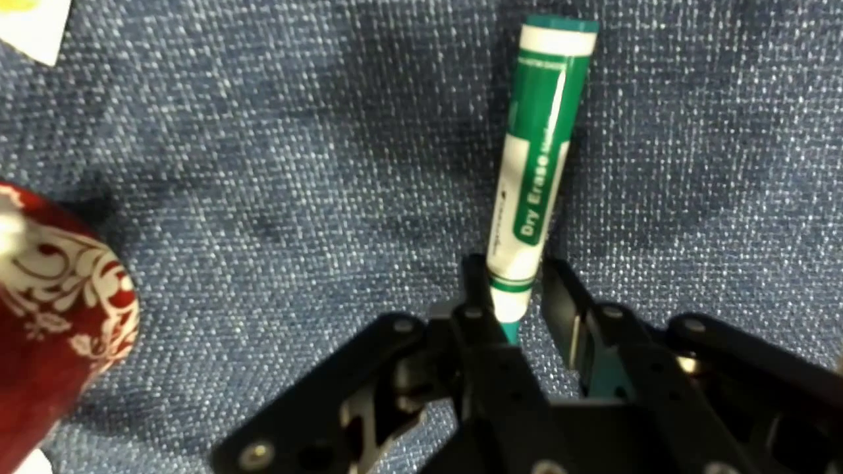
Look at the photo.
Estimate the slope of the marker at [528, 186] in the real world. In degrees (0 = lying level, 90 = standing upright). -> 5 deg
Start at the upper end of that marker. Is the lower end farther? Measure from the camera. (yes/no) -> yes
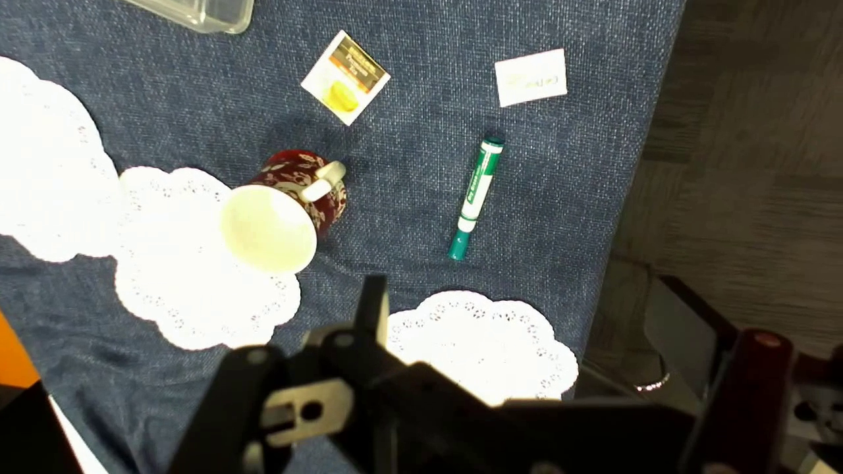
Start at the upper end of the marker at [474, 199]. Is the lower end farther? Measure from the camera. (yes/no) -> yes
